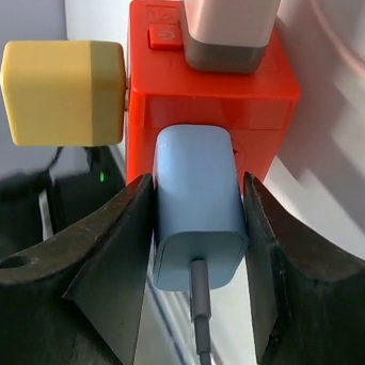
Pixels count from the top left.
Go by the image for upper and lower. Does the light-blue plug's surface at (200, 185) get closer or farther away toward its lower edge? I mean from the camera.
Closer.
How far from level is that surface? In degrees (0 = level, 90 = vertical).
83°.
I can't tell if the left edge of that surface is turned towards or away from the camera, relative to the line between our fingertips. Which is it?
Towards.
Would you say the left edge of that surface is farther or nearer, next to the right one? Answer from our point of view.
Nearer.
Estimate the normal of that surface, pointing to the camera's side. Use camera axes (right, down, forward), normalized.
[0.09, -0.45, -0.89]
